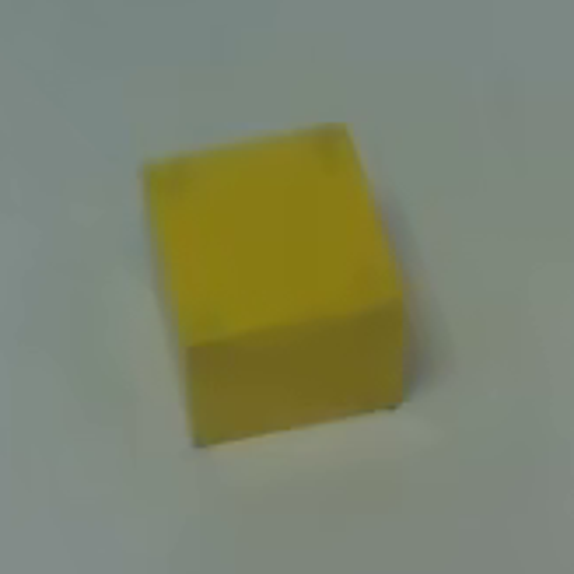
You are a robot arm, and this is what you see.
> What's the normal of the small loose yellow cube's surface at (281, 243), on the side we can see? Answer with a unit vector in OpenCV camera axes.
[-0.03, -0.56, -0.83]
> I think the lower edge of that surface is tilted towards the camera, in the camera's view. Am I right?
yes
